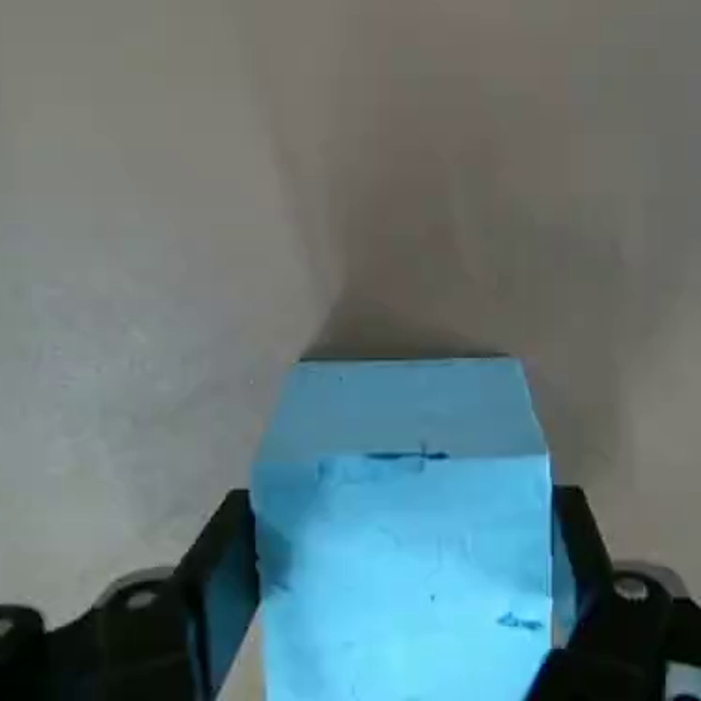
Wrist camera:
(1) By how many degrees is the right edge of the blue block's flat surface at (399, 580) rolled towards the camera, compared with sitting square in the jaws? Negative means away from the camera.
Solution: -3
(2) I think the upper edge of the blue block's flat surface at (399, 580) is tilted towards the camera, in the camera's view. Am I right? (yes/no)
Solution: Yes.
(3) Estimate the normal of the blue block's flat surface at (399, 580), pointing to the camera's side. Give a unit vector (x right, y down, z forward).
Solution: (-0.10, 0.19, -0.98)
